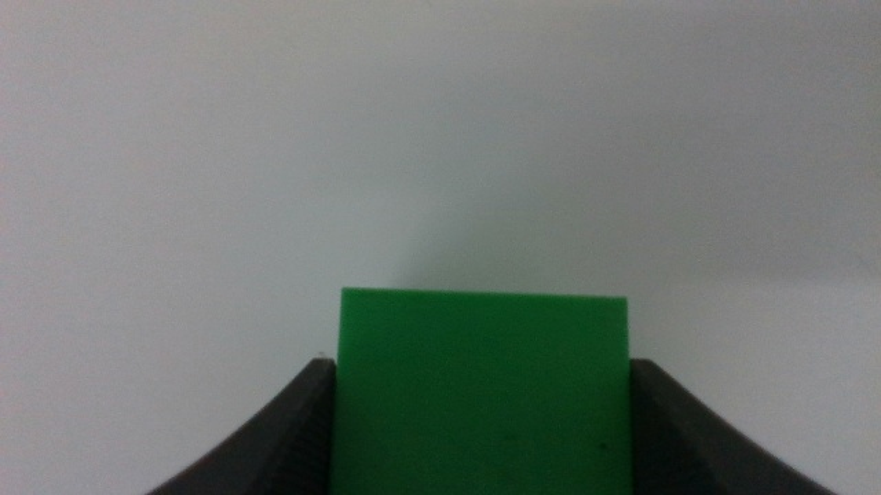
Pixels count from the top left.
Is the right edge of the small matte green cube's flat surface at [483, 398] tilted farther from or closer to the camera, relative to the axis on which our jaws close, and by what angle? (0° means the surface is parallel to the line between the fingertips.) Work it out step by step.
Normal (right, down, forward): [0.00, -0.25, -0.97]
Line between the fingertips: [1.00, 0.01, 0.00]
Result: 0 deg
